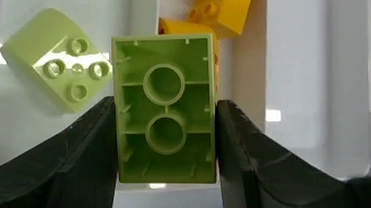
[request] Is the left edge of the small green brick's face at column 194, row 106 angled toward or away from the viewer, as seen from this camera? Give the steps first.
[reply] Normal (right, down, forward): [-0.16, 0.13, -0.98]
Result: away from the viewer
